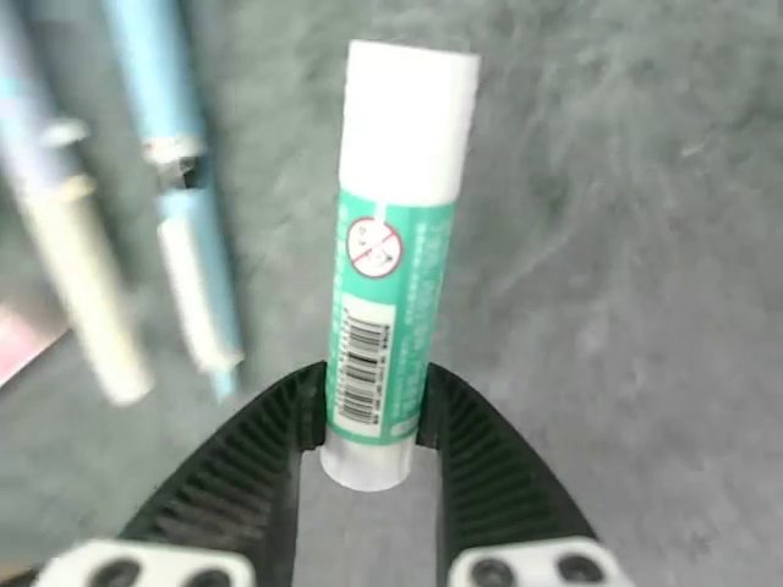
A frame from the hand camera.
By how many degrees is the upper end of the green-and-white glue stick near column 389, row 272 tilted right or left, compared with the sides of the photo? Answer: 5° right
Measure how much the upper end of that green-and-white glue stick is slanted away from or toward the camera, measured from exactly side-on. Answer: 29° toward the camera
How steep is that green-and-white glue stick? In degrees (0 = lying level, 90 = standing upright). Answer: 0°
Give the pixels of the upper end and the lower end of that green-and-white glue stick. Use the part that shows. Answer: column 410, row 47 and column 369, row 491
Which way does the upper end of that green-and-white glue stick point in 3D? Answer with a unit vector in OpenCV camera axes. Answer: x=0.08, y=-0.89, z=-0.46
